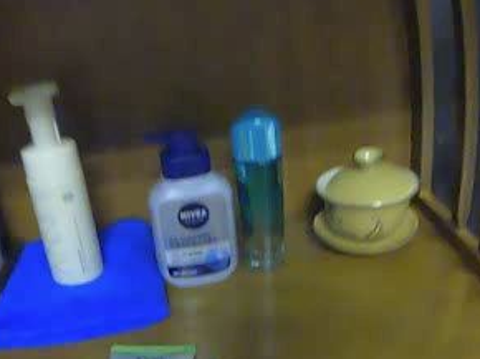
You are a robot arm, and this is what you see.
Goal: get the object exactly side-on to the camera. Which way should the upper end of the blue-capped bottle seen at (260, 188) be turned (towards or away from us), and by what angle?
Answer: Turn it away from us by 28°
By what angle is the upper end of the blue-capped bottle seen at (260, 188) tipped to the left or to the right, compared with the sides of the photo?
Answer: Left by 4°
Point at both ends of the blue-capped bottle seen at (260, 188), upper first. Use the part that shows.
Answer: (252, 108) and (264, 269)
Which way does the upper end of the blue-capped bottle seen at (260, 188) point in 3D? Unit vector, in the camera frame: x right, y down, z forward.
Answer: [-0.08, -0.90, -0.43]
